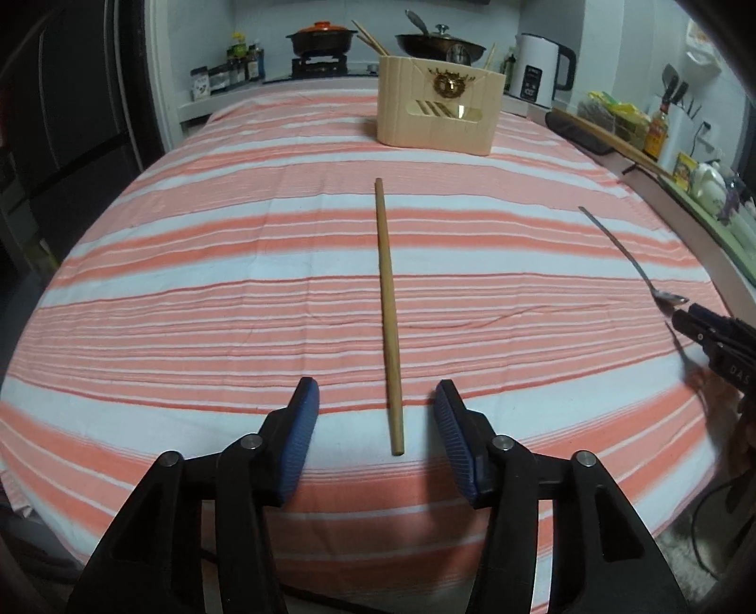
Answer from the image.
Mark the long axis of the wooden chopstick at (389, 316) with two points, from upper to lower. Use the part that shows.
(378, 178) and (398, 455)
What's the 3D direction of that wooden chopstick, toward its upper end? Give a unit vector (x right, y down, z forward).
x=-0.03, y=-0.75, z=0.66
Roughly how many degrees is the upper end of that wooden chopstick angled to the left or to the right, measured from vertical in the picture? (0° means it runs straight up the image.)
To the left by 4 degrees.
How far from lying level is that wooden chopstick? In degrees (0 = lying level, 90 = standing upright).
1 degree.
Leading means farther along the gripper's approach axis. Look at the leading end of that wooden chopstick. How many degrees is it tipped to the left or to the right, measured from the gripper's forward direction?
To the left by 2 degrees.
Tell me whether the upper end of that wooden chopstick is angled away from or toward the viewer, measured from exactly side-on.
Away from the viewer.
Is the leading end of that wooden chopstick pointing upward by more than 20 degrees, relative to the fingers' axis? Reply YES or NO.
YES
